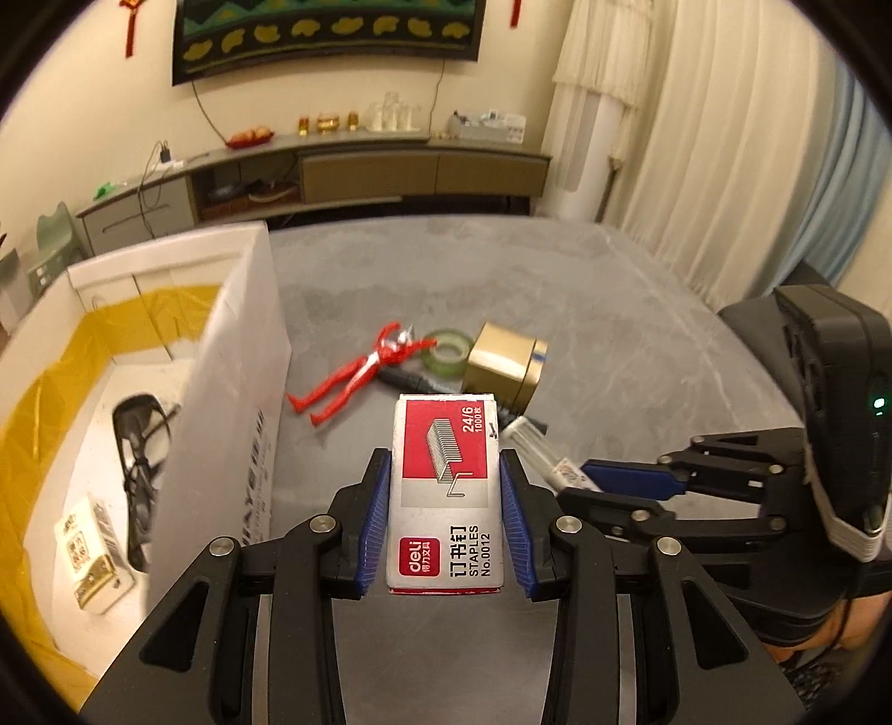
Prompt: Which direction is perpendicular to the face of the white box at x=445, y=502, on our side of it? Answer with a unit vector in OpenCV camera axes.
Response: [0.00, -0.53, -0.85]

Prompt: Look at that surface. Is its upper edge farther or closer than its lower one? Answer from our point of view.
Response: Farther.

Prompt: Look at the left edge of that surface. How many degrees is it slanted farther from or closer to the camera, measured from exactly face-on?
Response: 0°.

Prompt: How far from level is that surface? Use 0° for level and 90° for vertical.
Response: 15°.

